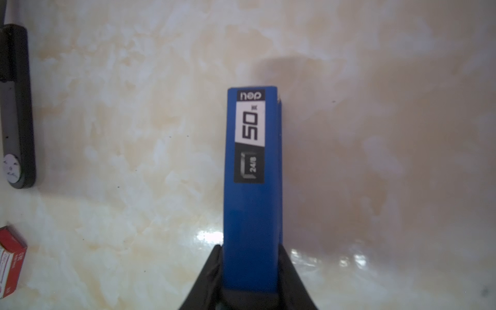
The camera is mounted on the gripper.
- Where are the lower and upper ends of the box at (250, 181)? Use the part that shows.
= (250, 292) and (250, 86)
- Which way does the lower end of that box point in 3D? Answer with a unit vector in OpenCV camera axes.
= (0.00, 1.00, -0.08)
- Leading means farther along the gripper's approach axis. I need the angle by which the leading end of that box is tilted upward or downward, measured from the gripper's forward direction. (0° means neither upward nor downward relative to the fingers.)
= 59° up
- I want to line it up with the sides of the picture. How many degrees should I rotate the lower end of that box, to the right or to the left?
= 0°
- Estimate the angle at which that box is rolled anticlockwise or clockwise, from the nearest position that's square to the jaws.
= 1° clockwise
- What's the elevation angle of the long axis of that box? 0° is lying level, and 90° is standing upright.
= 9°
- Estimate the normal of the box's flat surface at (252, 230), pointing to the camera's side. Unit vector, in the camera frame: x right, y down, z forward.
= (-0.13, -0.05, -0.99)
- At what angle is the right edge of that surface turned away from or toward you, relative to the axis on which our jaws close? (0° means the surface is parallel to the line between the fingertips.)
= 8° toward
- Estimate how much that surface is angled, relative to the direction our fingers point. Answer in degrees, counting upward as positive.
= 30
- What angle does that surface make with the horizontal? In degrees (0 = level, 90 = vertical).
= 11°
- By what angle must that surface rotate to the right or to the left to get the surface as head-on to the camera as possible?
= Turn it 6° right
